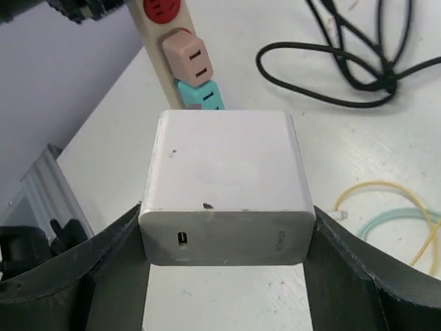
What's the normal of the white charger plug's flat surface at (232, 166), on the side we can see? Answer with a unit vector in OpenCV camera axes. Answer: [0.01, -0.72, -0.69]
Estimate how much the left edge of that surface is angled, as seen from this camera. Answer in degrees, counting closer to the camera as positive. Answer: 3
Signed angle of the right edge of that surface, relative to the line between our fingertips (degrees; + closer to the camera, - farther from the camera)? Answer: -2
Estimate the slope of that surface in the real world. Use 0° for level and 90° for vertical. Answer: 41 degrees
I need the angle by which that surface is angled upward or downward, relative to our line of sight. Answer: 46 degrees upward
